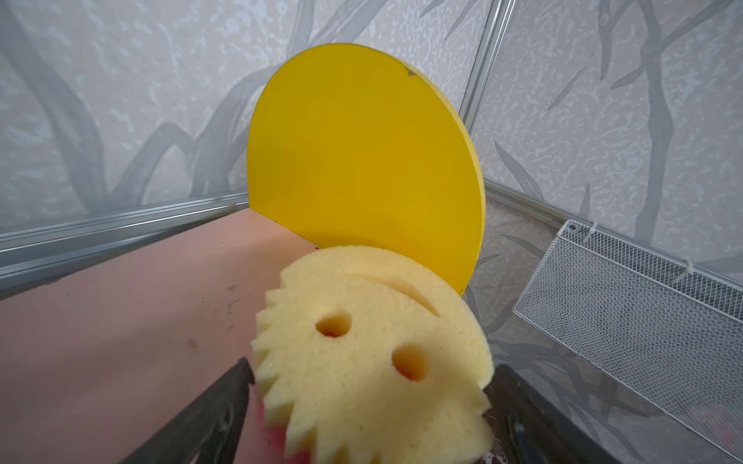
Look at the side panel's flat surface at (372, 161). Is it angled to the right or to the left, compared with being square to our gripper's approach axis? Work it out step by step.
Normal (right, down, forward): (-0.49, 0.38, -0.79)
Fingers: (-0.02, -0.45, 0.89)
Result: To the left
